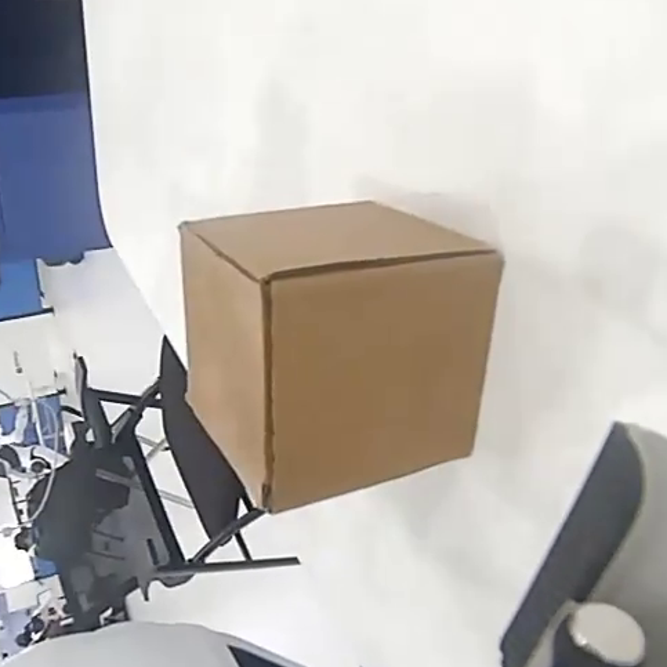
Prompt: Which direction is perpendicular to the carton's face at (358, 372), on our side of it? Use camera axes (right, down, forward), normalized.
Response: [0.49, 0.30, -0.82]

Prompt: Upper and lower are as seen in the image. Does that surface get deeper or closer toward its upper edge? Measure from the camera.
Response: Closer.

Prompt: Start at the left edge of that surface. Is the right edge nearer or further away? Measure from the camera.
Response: Further away.

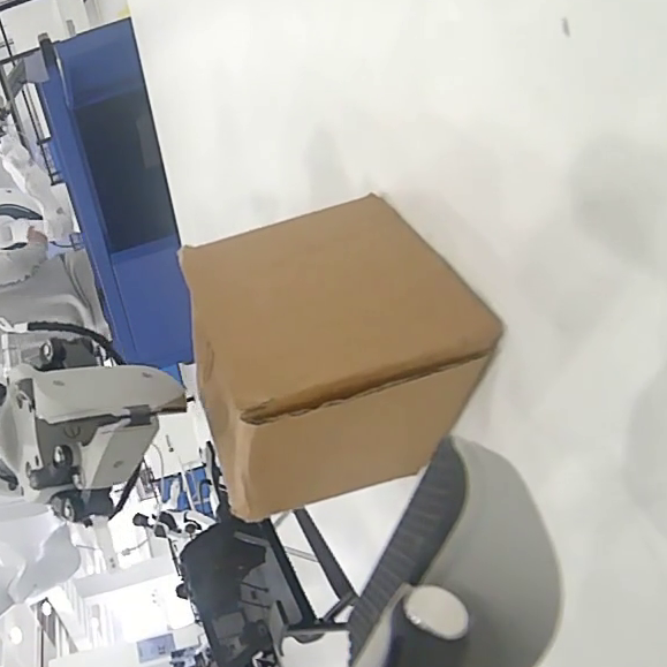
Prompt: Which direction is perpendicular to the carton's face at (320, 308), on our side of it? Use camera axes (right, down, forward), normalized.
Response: [0.06, -0.69, -0.72]

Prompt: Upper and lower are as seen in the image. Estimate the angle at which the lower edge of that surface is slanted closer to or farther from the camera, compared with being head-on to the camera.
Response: Closer by 46 degrees.

